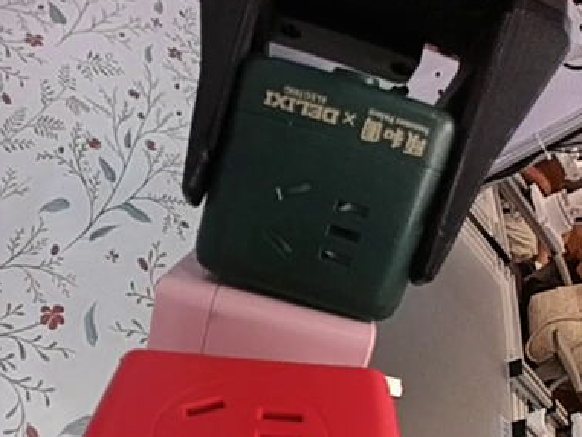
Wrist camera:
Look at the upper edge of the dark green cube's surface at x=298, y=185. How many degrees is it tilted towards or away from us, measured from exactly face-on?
Towards by 8 degrees.
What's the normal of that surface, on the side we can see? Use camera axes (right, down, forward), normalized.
(-0.05, 0.20, -0.98)
